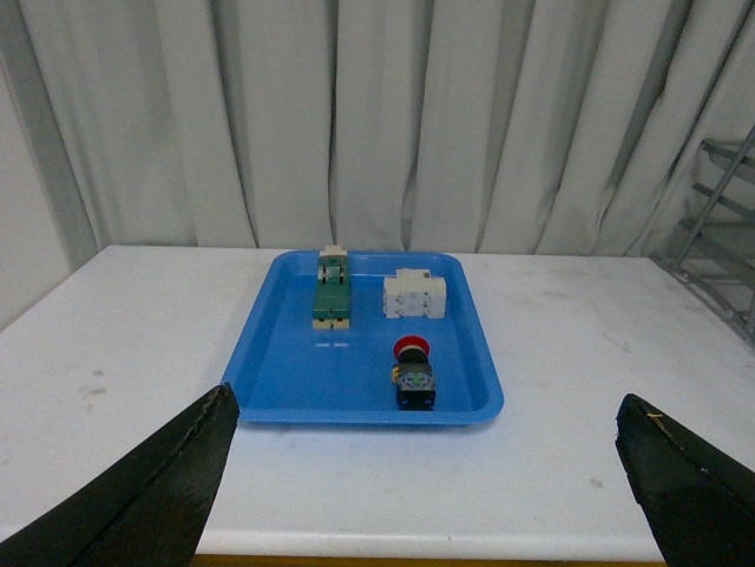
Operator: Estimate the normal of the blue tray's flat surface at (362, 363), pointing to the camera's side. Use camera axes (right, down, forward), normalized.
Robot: [0.01, -0.86, -0.51]
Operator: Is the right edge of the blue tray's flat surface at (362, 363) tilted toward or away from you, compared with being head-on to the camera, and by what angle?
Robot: 1° toward me
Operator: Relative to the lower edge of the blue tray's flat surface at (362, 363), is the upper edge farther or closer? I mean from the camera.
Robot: Farther
